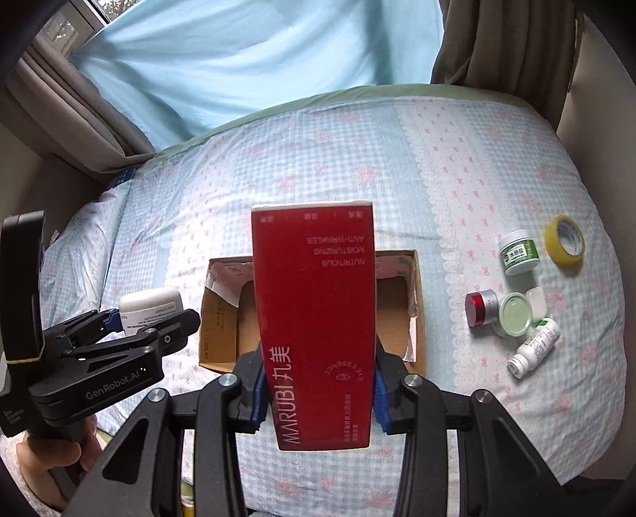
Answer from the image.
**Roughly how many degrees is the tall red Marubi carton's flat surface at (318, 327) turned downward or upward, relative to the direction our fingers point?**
up by 9°

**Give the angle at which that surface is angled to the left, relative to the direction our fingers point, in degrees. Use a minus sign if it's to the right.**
0

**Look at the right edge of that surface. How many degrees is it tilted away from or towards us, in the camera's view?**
0°

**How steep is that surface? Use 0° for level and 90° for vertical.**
26°

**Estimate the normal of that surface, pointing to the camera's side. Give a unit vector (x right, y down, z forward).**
[0.00, 0.04, -1.00]

